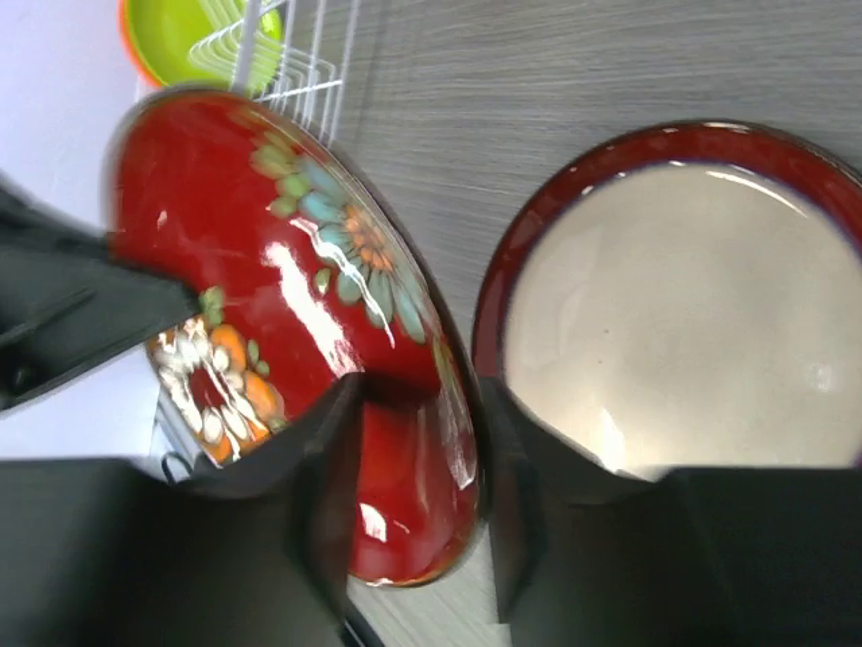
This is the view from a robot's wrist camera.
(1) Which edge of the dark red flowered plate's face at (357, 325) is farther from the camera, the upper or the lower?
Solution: lower
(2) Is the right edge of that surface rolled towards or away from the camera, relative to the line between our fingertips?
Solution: towards
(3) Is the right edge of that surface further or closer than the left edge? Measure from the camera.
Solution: closer
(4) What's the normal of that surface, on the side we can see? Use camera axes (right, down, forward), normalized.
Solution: [-0.52, 0.28, -0.81]
